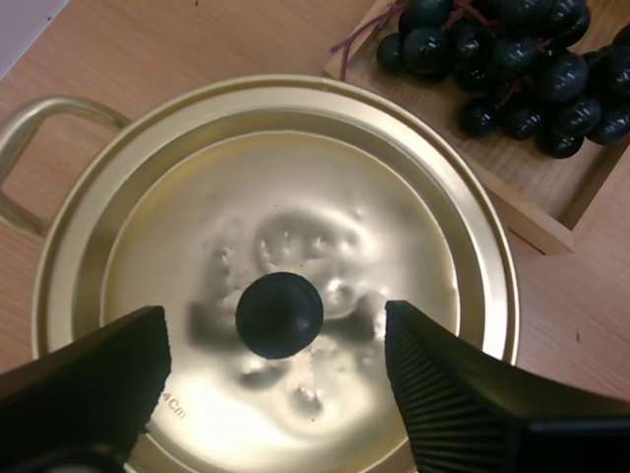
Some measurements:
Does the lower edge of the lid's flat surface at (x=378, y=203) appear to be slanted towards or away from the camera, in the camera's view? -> towards the camera
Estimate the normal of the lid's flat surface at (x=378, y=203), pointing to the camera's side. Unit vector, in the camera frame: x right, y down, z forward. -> [0.05, -0.12, -0.99]
